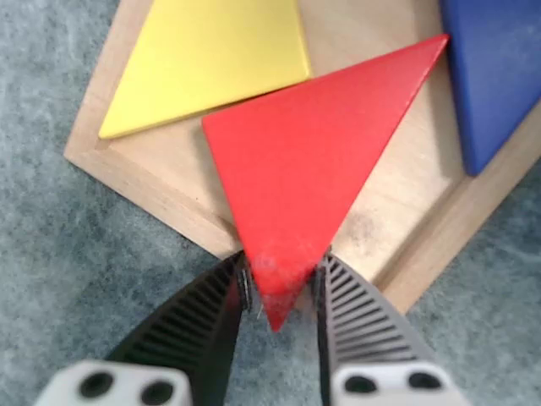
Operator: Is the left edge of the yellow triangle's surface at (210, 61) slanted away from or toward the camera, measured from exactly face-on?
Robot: away
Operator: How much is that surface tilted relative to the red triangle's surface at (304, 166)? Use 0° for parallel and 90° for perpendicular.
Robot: 1°
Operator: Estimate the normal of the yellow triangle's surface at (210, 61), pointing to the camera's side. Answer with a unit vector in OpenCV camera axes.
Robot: x=-0.18, y=0.23, z=-0.95
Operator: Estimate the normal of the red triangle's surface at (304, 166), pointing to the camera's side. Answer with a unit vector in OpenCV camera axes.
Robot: x=-0.19, y=0.21, z=-0.96
